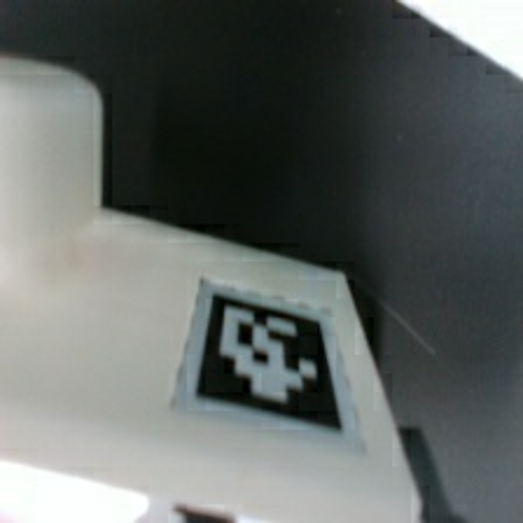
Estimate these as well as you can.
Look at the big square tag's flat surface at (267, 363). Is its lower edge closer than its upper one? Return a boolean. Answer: True
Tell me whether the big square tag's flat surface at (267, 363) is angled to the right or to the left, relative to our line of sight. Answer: To the right.
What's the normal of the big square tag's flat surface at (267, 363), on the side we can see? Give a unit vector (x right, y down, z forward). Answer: x=0.16, y=-0.92, z=-0.35
